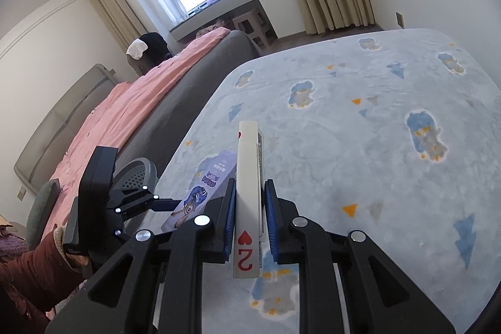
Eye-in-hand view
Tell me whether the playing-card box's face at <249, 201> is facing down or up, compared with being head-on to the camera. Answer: up
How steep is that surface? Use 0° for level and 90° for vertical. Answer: 25°
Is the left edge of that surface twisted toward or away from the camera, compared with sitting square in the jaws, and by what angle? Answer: away from the camera by 2°
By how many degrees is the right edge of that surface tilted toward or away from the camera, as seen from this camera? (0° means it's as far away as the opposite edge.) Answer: toward the camera by 2°
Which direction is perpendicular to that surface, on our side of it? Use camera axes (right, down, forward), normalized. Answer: (-0.03, -0.52, -0.85)
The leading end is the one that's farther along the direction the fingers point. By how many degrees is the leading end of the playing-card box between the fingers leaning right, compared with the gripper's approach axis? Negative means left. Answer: 1
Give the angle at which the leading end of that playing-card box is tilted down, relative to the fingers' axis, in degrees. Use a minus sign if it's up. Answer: -35
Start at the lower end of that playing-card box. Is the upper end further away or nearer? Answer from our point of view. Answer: further away
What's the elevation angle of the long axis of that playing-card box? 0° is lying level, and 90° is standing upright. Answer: 6°
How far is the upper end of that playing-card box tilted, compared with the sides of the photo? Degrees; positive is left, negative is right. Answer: -1
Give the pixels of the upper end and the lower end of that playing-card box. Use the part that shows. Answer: <249, 121> and <247, 278>
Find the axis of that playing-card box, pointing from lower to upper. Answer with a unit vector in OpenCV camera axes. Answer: (0.01, -0.86, 0.51)
